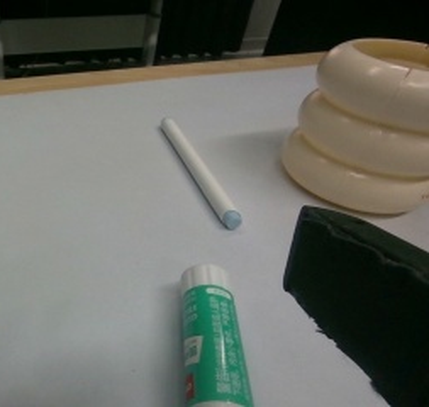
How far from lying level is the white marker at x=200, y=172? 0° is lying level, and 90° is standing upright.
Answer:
0 degrees
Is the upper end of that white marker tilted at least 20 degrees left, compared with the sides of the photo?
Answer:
yes
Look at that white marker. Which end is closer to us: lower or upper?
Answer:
the lower end
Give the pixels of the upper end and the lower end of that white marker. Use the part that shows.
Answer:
x=165, y=119 and x=236, y=227
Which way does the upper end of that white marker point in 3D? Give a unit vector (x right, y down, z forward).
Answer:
[-0.38, -0.63, 0.68]
